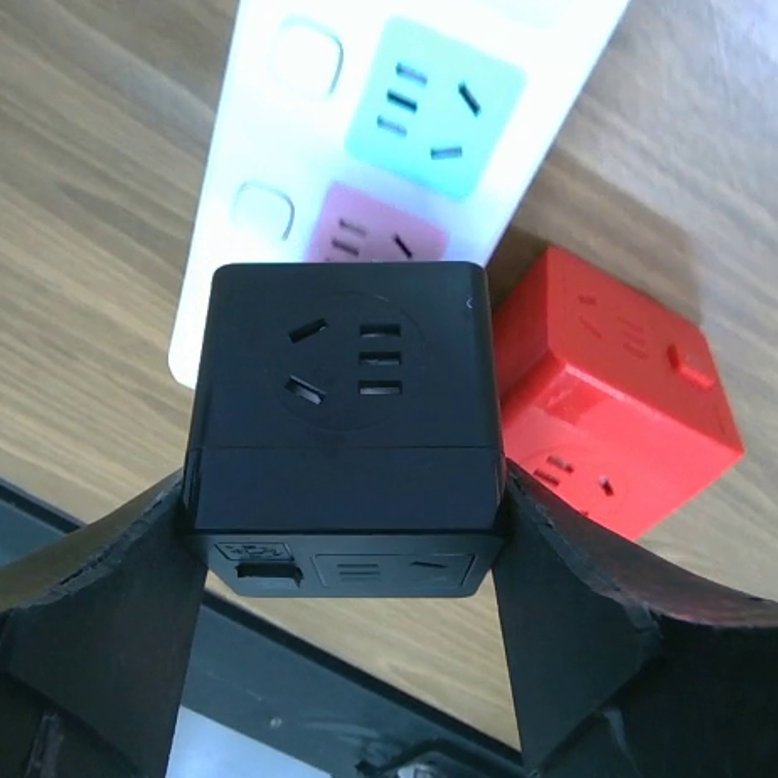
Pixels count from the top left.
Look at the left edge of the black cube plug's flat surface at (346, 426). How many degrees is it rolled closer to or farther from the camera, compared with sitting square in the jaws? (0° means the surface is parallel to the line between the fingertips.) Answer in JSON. {"direction": "farther", "degrees": 1}
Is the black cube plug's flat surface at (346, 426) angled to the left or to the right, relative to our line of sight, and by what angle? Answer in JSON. {"direction": "left", "degrees": 4}
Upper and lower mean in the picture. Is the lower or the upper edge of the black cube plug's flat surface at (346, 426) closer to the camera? The lower edge
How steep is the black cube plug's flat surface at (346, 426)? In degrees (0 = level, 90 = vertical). 63°
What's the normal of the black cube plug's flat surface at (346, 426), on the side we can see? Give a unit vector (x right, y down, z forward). [0.00, -0.40, -0.92]
